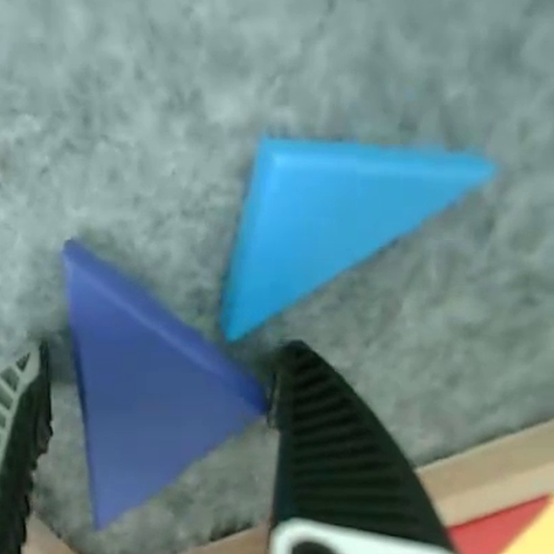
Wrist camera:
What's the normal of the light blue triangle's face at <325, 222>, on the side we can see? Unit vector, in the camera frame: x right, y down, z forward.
x=0.21, y=0.50, z=-0.84
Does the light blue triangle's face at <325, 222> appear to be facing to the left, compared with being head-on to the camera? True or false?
False.
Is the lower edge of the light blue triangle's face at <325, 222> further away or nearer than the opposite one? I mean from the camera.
Further away.
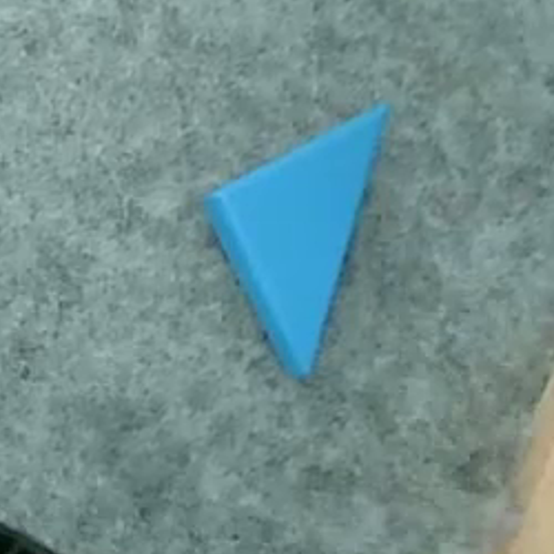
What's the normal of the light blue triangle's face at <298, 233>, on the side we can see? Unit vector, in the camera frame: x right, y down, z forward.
x=0.34, y=-0.14, z=-0.93
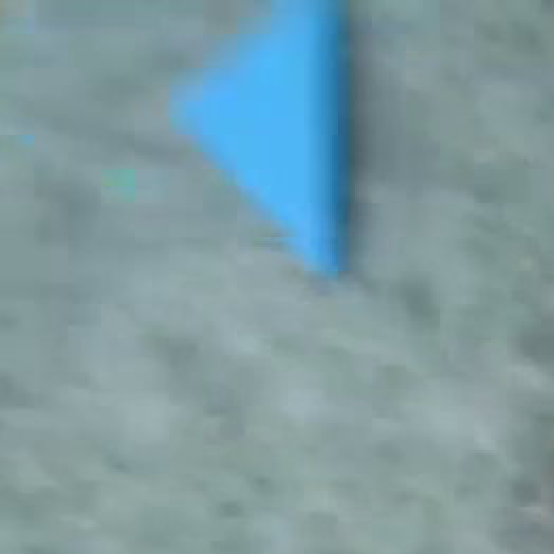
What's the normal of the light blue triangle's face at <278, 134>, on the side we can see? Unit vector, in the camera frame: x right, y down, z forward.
x=-0.22, y=0.00, z=-0.98
